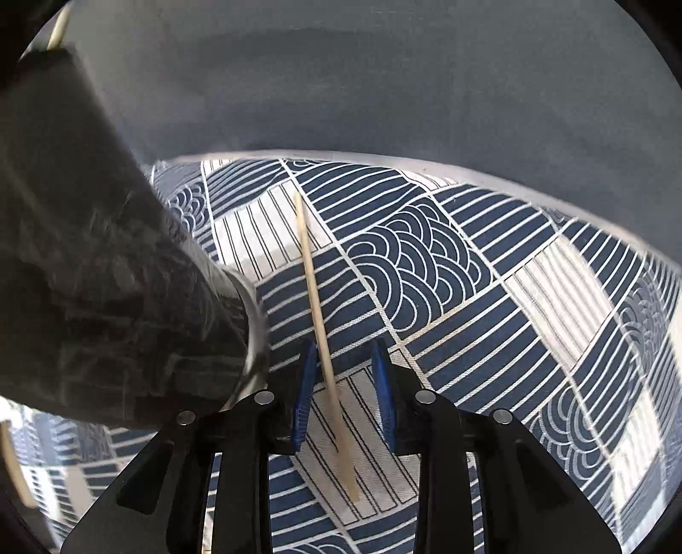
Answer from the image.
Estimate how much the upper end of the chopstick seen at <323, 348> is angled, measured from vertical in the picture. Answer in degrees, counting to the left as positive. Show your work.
Ends: upper <297, 190>; lower <356, 502>
Result: 11
